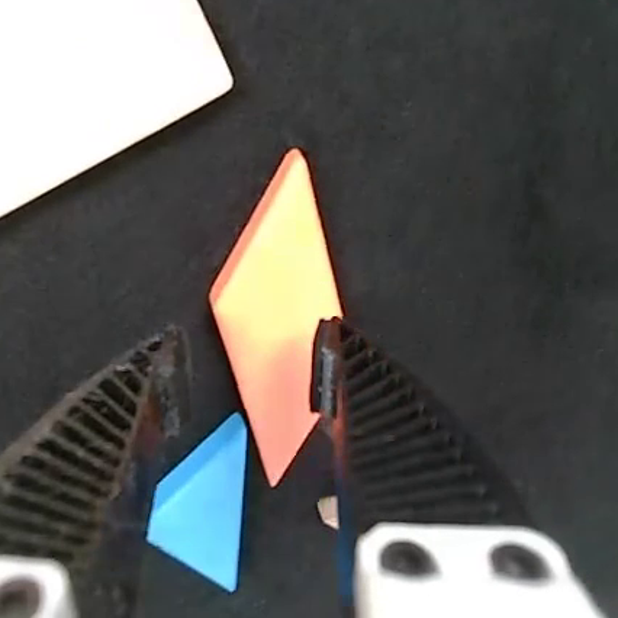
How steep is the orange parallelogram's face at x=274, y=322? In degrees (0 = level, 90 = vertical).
0°
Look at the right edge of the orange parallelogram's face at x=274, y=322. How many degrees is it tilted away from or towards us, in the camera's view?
away by 14°
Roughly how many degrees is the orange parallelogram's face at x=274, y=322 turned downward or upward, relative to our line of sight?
down by 27°
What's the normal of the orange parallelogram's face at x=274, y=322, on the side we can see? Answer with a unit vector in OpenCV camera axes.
(0.26, 0.42, -0.87)
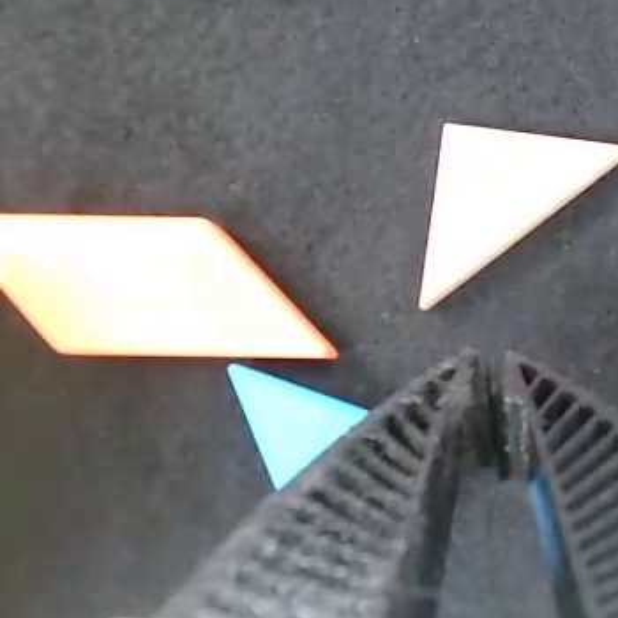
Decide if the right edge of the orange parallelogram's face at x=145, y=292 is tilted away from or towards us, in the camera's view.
towards
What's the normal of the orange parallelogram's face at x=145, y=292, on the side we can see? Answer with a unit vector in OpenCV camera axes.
(-0.29, -0.06, -0.96)
